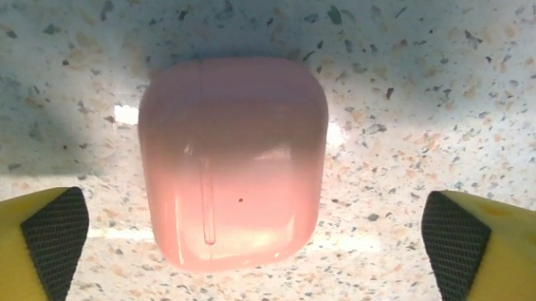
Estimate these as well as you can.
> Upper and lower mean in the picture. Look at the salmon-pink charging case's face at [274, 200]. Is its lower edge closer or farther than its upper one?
Farther
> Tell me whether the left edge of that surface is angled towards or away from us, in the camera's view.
Towards us
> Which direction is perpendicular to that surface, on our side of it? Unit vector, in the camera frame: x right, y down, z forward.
x=0.31, y=0.54, z=-0.78
